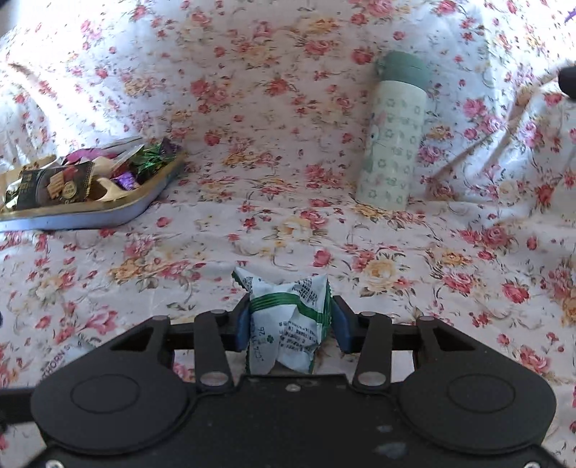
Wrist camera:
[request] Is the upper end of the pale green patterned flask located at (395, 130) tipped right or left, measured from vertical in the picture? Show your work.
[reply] Ends: upper (404, 52); lower (380, 209)
Result: Right.
